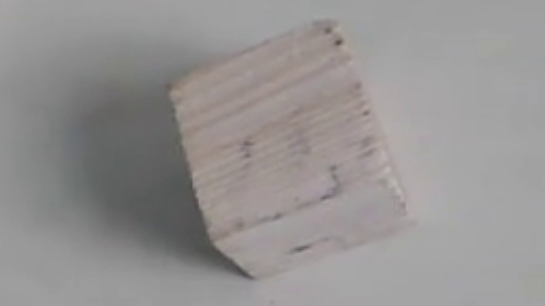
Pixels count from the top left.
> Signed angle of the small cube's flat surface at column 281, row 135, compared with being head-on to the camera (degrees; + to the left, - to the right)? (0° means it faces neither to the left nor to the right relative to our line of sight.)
15
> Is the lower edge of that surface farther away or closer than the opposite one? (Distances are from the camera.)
closer
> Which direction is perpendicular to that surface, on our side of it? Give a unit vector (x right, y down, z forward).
[-0.25, -0.33, -0.91]
